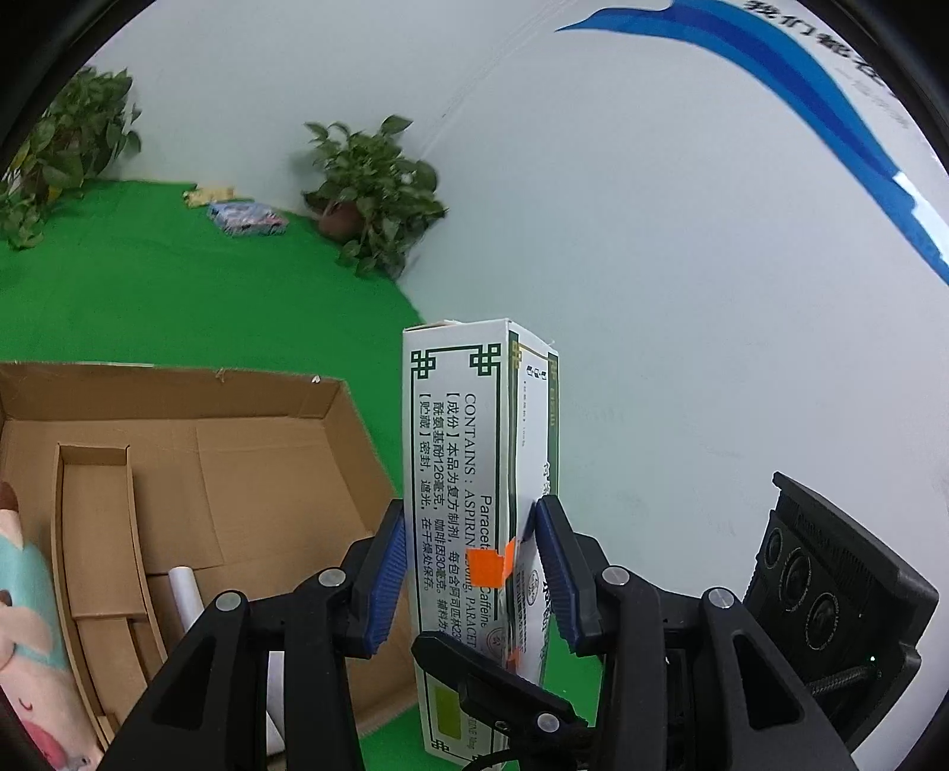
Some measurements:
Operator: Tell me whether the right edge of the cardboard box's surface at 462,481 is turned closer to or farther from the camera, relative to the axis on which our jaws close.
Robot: Closer to the camera
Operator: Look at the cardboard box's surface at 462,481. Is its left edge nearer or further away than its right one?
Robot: Further away
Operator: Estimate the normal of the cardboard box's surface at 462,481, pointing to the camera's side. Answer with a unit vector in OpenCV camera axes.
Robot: [-0.39, -0.09, -0.92]
